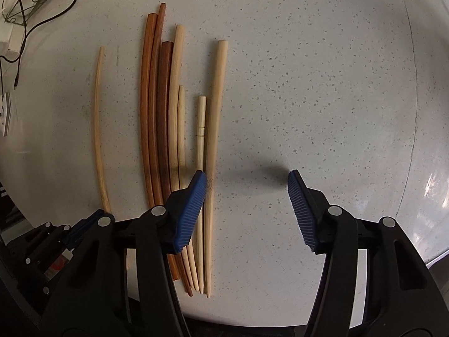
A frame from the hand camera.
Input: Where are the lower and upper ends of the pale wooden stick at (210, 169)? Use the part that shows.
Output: (209, 297) and (223, 40)
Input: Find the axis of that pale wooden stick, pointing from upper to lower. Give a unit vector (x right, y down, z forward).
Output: [-0.08, 0.94, 0.33]
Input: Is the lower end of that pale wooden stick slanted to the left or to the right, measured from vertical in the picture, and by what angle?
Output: left by 3°
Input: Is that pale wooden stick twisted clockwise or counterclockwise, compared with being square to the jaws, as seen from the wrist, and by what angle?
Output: CW by 6°
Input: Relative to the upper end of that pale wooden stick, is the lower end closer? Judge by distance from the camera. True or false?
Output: false
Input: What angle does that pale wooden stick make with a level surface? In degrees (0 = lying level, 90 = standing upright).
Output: 0°
